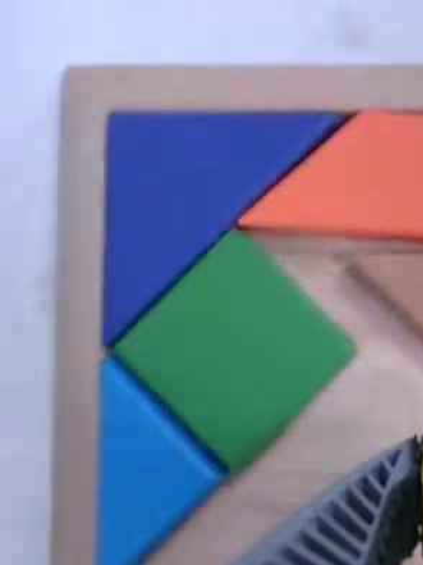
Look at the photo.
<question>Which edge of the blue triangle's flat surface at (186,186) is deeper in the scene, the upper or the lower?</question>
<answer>Upper</answer>
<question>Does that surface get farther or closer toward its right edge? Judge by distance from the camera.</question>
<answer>Closer</answer>
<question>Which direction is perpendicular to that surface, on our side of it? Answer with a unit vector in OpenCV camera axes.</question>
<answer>x=-0.38, y=-0.13, z=-0.92</answer>
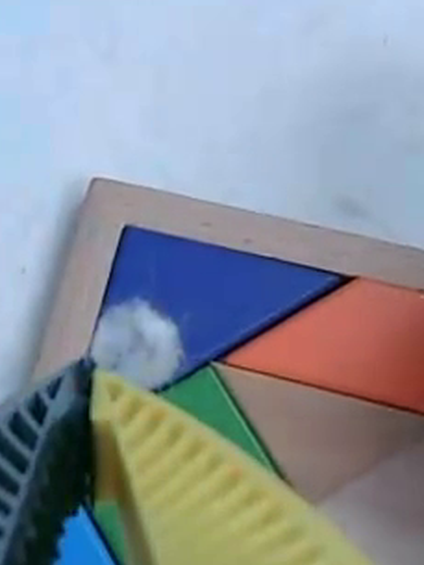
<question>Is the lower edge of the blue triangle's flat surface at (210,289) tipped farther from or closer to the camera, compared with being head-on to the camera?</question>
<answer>Closer</answer>
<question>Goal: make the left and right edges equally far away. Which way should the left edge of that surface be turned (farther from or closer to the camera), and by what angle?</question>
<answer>Turn it 5° farther from the camera</answer>
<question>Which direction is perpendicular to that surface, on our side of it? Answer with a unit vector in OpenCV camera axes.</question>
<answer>x=0.09, y=-0.31, z=-0.95</answer>
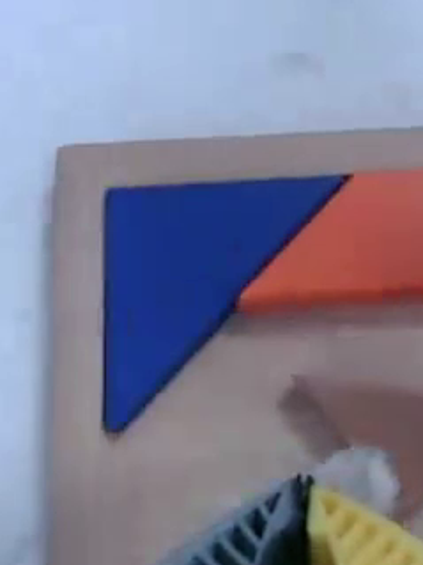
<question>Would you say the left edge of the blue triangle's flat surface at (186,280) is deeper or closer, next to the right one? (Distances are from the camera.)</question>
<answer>Deeper</answer>
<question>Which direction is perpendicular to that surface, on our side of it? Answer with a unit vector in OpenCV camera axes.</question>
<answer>x=-0.16, y=-0.27, z=-0.95</answer>
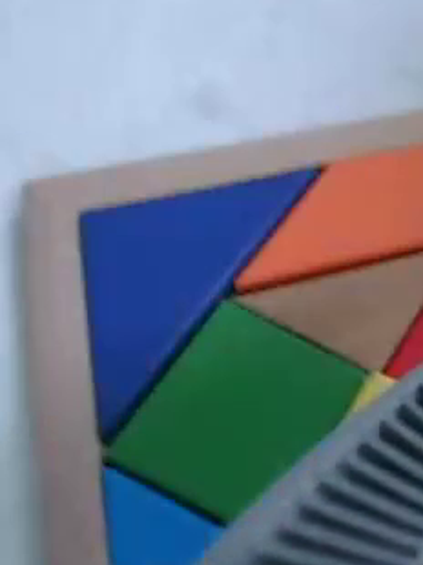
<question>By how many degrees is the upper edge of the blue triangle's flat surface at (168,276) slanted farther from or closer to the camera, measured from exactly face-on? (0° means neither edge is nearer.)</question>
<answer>19° farther</answer>
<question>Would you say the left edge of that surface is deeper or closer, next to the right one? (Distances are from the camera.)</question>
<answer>Deeper</answer>
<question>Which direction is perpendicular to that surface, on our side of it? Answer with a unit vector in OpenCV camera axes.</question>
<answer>x=-0.18, y=-0.30, z=-0.93</answer>
